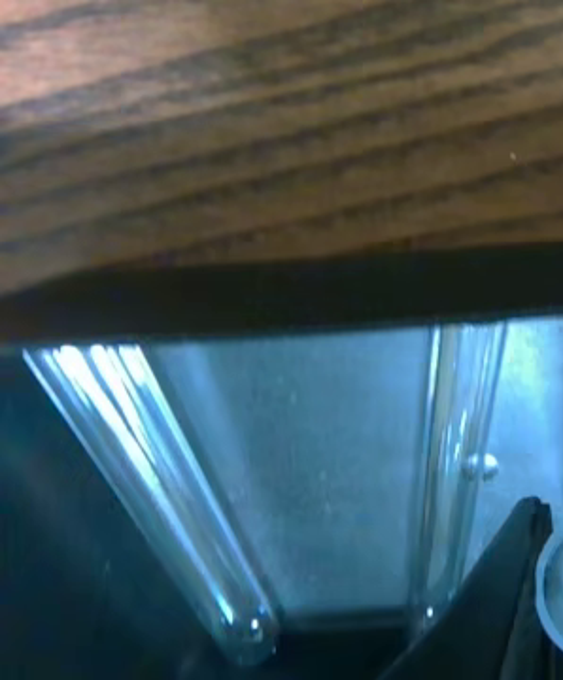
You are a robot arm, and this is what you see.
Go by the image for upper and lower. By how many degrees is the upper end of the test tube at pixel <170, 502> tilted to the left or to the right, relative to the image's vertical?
30° left
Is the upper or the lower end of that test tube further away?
lower
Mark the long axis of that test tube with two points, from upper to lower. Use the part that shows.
<74, 335> and <262, 661>
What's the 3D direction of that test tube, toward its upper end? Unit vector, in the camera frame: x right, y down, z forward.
[-0.28, -0.86, -0.43]
